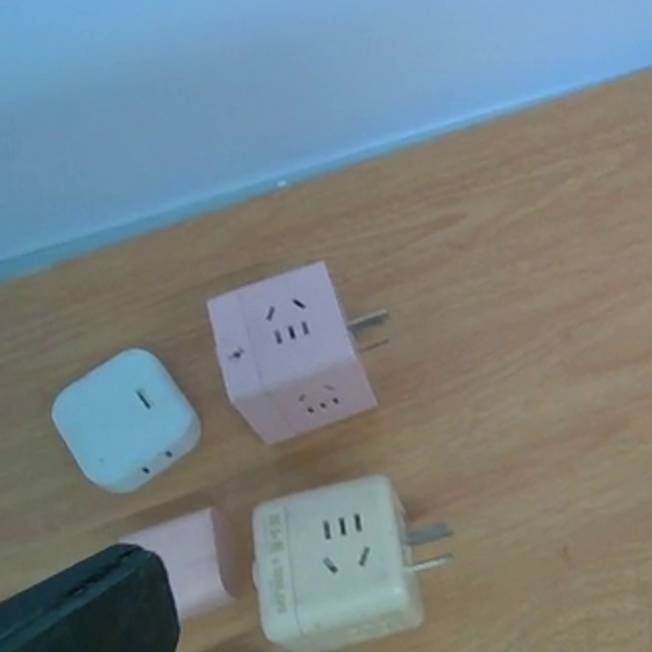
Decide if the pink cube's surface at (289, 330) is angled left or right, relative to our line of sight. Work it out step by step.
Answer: Normal (right, down, forward): (-0.24, -0.49, -0.84)
Result: left
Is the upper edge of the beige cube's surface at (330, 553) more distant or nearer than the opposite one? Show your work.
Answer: Normal (right, down, forward): (-0.24, -0.49, -0.84)
Result: more distant
